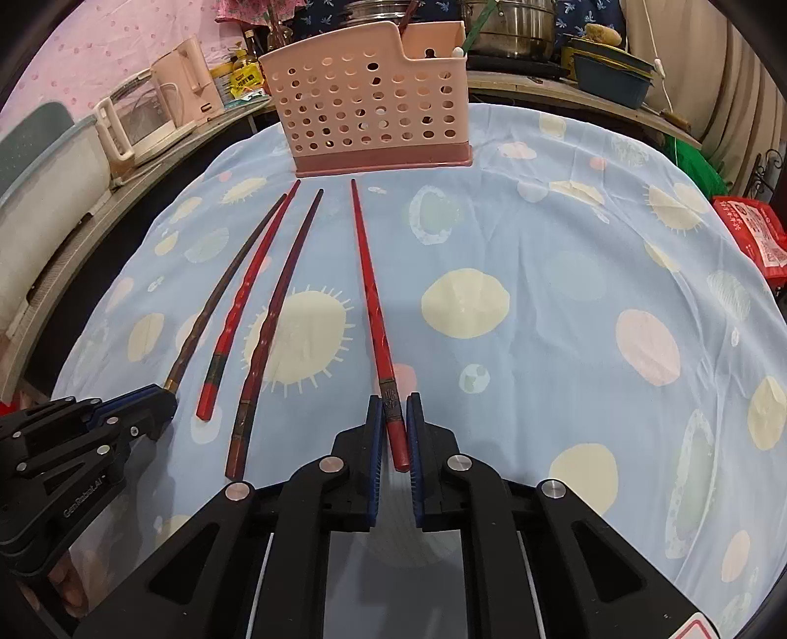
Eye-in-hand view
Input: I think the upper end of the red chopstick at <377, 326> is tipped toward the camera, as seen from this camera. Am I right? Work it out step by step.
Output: Ends: upper <352, 180>; lower <404, 472>
Axis, lower to upper (right, down, forward): (-0.17, -0.77, 0.62)
Result: No.
